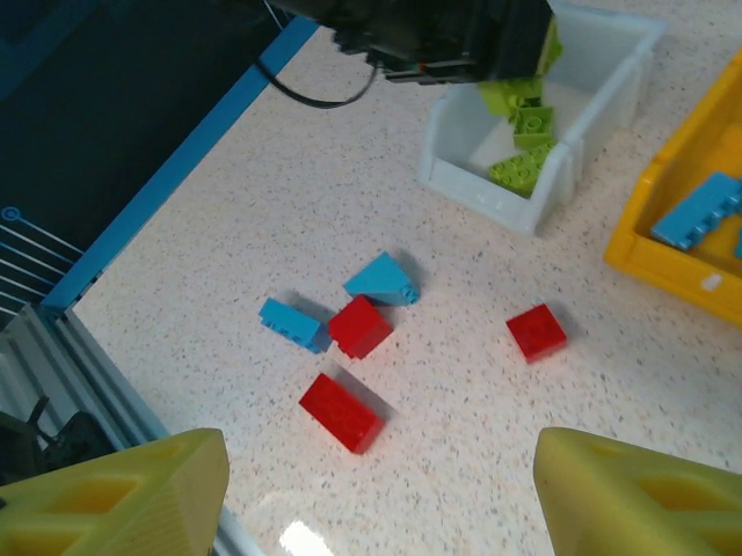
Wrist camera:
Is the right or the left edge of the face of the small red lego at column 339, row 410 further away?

The left edge.

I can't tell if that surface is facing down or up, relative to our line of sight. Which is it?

Up.

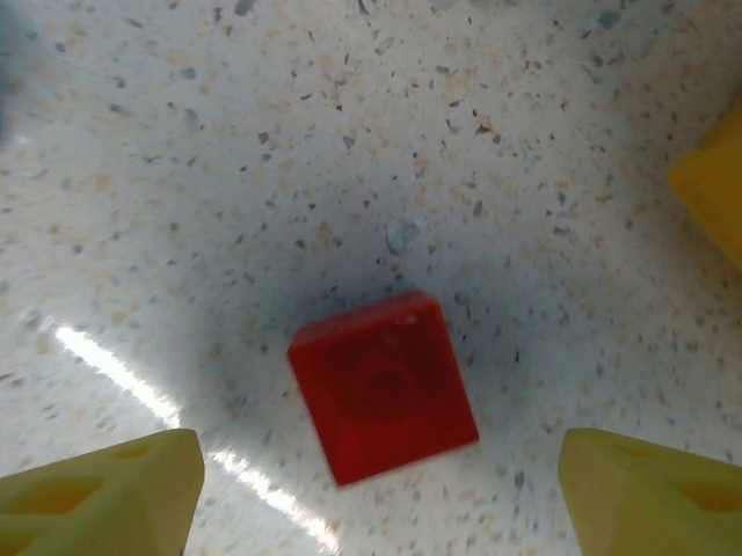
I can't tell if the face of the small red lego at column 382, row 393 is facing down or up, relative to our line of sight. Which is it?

Down.

